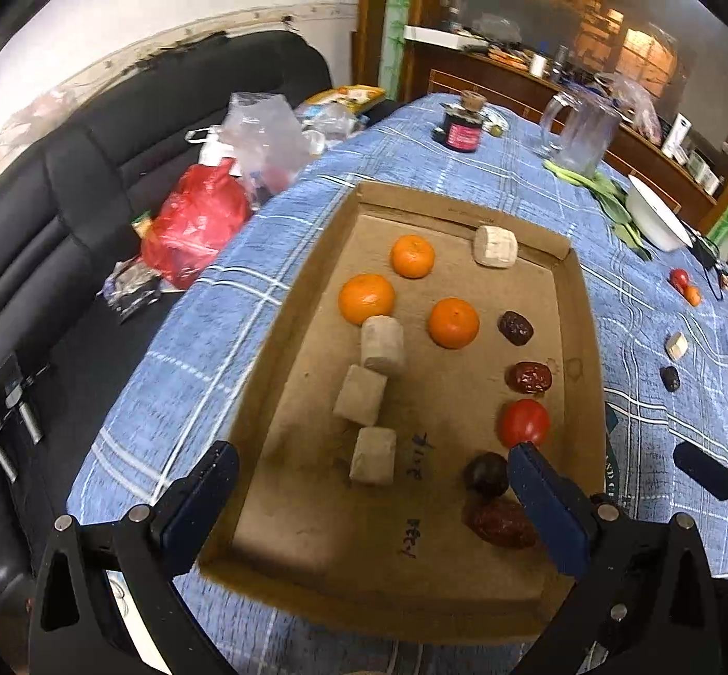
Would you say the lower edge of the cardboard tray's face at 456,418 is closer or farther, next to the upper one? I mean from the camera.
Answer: Closer.
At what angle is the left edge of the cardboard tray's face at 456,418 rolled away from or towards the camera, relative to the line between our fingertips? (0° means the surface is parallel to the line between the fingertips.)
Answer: Towards by 4 degrees.
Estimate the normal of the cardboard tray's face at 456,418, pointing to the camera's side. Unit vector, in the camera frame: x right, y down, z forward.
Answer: x=0.06, y=-0.51, z=-0.86
